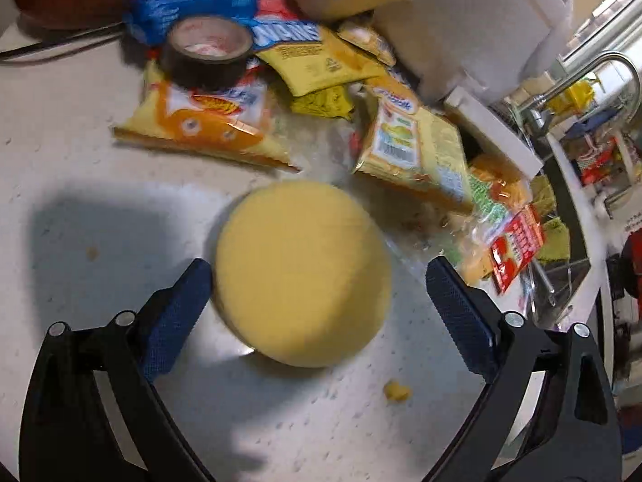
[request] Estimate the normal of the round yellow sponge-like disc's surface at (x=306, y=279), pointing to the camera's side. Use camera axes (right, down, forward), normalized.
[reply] x=0.38, y=-0.23, z=-0.90
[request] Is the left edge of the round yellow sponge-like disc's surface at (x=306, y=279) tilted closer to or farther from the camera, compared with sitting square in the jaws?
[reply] closer
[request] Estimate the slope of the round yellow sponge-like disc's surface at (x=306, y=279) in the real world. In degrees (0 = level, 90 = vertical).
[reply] 5°
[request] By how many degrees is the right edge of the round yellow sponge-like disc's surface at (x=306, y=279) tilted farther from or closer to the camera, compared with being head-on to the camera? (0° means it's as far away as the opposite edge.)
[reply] farther by 19°
